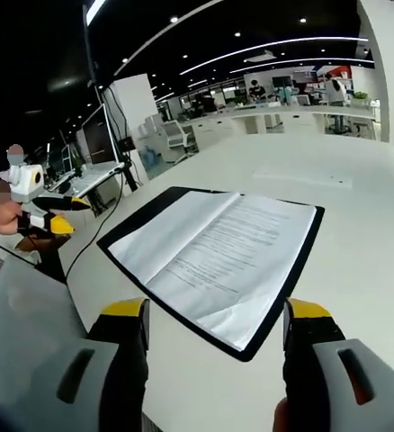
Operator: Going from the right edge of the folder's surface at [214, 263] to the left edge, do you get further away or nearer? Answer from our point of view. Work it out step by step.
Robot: Normal (right, down, forward): (-0.30, -0.82, -0.49)
Result: Further away.
